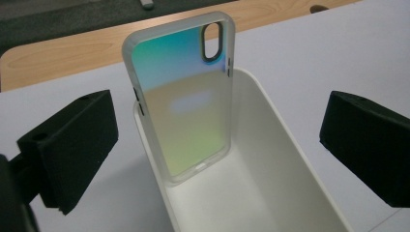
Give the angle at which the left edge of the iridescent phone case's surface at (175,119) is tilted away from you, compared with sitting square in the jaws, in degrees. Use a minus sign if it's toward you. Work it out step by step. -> Normal (right, down, forward): x=0.55, y=0.52, z=-0.65
Line between the fingertips: x=1.00, y=0.00, z=0.00
Result: -34
